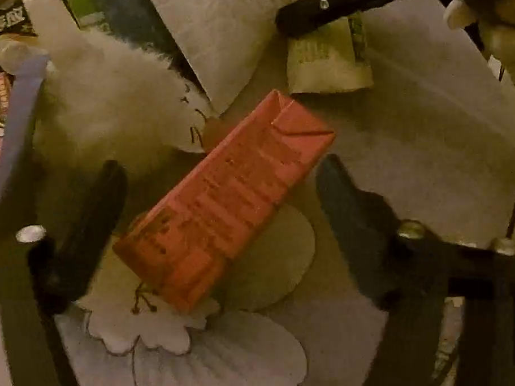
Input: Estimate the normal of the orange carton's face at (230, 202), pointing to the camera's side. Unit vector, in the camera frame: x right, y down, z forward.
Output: [0.22, -0.26, -0.94]
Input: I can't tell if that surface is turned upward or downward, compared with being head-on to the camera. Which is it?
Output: Up.
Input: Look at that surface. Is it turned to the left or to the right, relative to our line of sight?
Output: Right.
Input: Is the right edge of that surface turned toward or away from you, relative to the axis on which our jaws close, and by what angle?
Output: 7° away.
